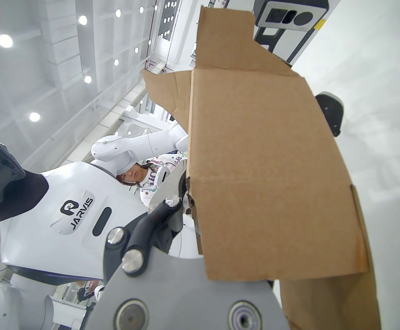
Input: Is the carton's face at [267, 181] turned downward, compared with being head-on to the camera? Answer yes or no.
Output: no
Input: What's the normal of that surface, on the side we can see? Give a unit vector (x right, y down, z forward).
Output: x=0.02, y=-0.43, z=-0.90
